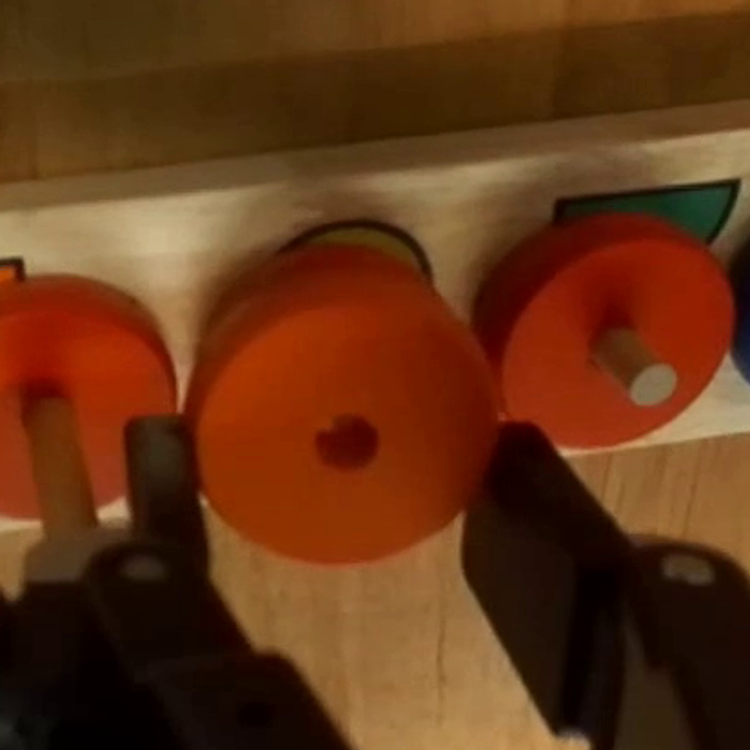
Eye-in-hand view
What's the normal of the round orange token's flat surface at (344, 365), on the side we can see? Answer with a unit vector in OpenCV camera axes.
x=0.20, y=0.32, z=-0.93

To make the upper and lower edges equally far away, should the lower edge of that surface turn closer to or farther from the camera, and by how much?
Turn it 19° closer to the camera.

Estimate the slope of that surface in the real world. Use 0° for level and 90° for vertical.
14°.

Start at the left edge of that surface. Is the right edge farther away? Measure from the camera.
Yes.

